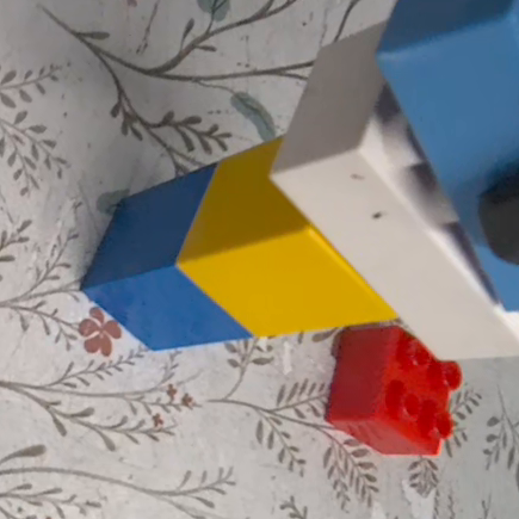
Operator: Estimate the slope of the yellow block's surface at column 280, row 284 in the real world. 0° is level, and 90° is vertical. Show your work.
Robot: Normal (right, down, forward): [-0.30, 0.77, -0.56]
Up: [0.74, -0.16, -0.65]
Result: 89 deg
